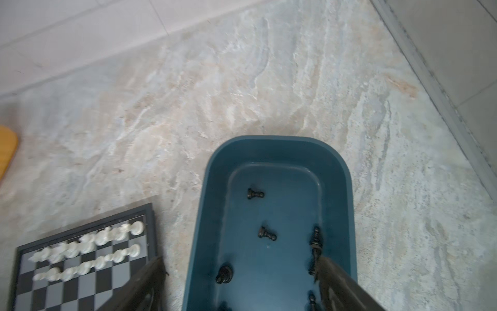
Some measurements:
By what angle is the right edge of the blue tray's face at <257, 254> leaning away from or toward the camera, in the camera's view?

4 degrees toward

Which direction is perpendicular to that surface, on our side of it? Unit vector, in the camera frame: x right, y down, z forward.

(-0.13, -0.35, -0.93)

